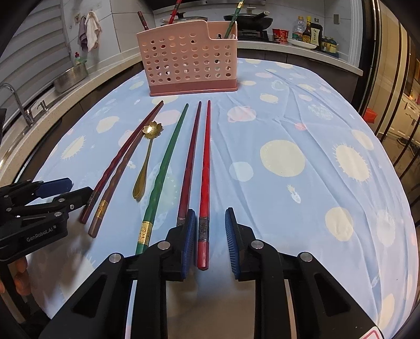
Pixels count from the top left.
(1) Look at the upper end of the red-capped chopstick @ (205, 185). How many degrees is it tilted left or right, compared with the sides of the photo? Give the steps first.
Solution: Ends: upper (209, 100); lower (202, 269)
Result: 2 degrees right
